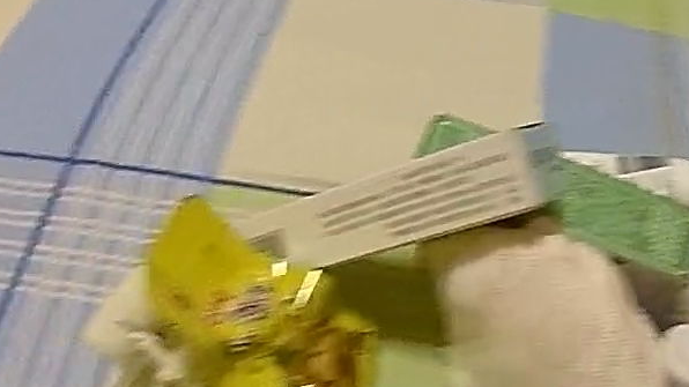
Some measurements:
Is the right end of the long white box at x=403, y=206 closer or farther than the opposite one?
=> closer
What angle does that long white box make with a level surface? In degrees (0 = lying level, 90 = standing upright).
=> 28°
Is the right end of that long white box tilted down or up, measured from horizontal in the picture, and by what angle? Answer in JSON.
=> {"direction": "up", "degrees": 18}
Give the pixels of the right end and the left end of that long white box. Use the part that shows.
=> x=562, y=156 and x=245, y=258
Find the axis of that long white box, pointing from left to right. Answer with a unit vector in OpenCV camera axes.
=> [0.90, -0.31, -0.30]
